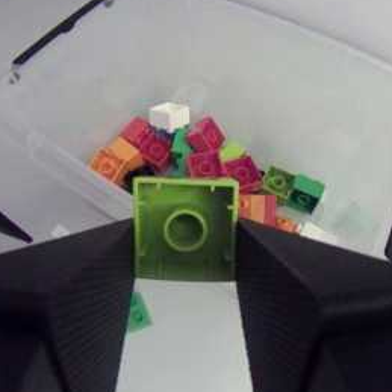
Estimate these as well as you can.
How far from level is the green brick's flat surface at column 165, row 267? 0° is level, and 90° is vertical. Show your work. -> Normal (right, down, forward): [0.01, 0.08, -1.00]
Up: [-0.02, -0.44, -0.90]
Result: 31°
